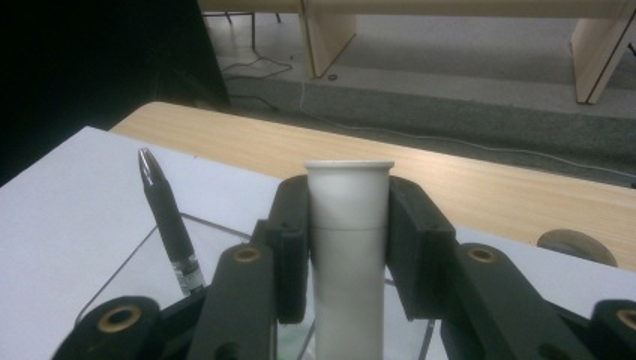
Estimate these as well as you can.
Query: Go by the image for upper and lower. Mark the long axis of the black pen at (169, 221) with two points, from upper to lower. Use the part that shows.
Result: (143, 148) and (195, 292)
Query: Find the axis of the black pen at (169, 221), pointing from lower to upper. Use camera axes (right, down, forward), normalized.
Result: (-0.21, -0.94, -0.26)
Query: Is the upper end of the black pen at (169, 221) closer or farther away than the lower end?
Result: closer
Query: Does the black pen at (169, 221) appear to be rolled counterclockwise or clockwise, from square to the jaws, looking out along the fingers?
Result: CCW
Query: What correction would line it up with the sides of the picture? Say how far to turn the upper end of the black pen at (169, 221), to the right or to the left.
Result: turn it right by 20 deg
